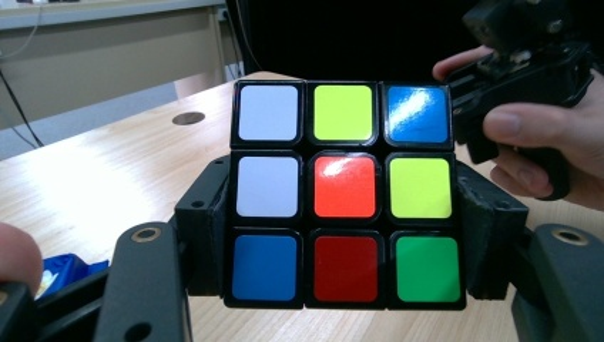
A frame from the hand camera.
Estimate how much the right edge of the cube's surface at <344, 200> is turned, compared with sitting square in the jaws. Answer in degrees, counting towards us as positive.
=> 1
